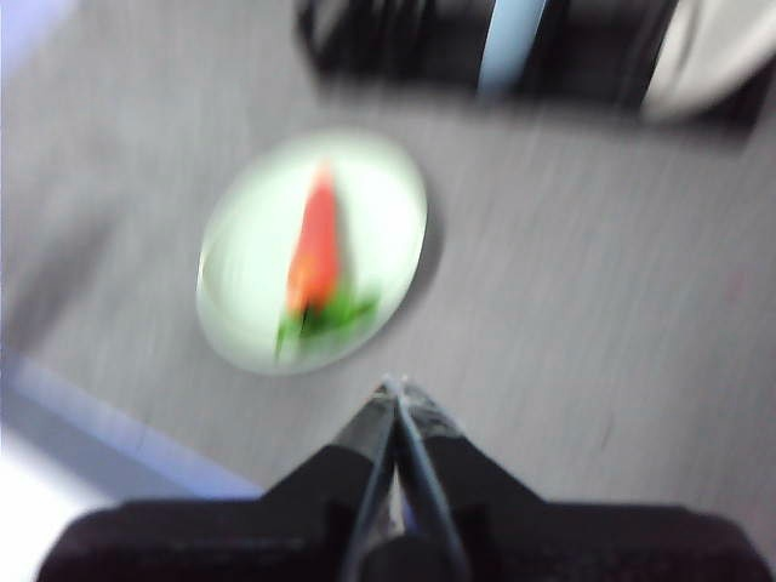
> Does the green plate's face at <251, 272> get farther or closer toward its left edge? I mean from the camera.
farther
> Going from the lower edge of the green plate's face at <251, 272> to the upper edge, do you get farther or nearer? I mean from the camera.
farther
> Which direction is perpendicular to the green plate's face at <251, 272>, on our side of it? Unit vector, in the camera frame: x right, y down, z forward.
(-0.27, -0.49, -0.83)
